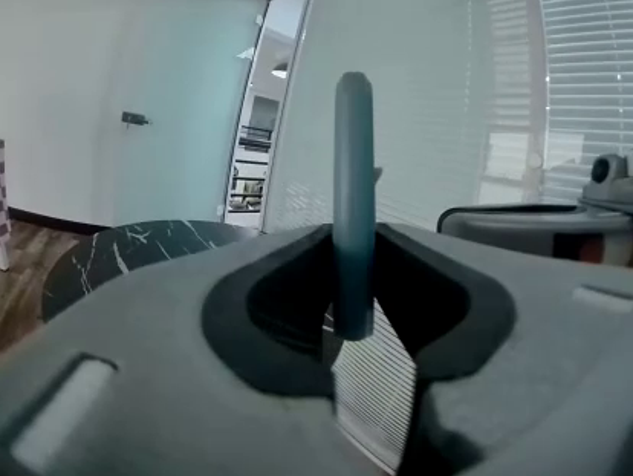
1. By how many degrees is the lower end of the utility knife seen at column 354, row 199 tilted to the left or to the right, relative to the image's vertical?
0 degrees
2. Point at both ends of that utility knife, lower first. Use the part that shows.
column 353, row 340 and column 354, row 72
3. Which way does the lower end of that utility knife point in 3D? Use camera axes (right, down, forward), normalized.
(0.00, 0.97, 0.25)
